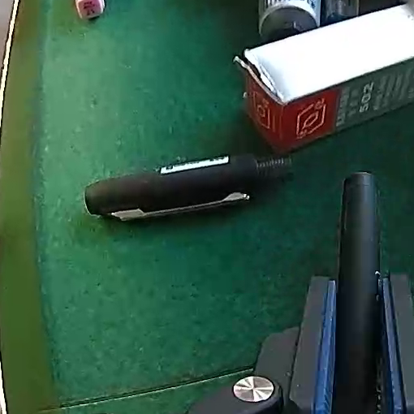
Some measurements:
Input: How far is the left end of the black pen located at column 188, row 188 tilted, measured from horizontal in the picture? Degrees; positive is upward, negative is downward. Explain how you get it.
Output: Ends: left column 86, row 208; right column 291, row 168
Result: -11
